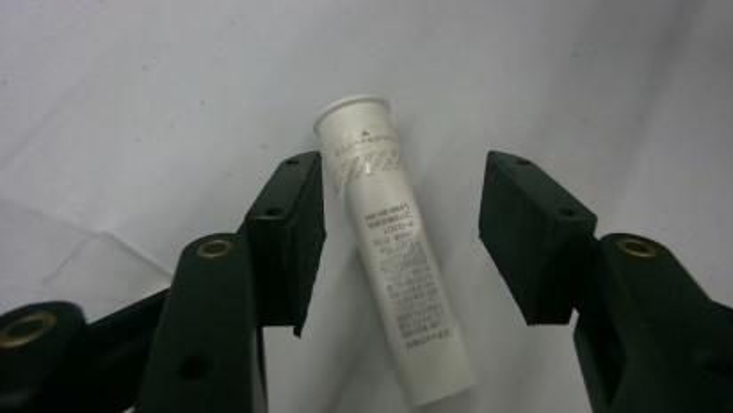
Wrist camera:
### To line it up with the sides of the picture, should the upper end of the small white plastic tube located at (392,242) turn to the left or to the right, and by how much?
turn it 19° right

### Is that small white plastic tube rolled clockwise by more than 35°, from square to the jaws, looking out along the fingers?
no

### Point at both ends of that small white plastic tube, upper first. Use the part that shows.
(342,100) and (447,397)

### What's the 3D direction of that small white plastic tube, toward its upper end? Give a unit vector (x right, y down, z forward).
x=-0.32, y=-0.92, z=0.22

